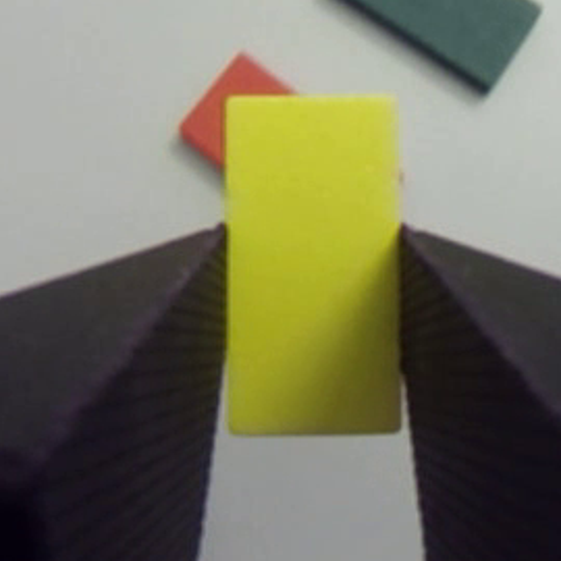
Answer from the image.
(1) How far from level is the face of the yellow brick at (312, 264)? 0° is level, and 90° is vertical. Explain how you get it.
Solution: Normal (right, down, forward): [-0.04, 0.07, -1.00]
Up: [-0.07, -0.03, -1.00]
Result: 6 degrees.
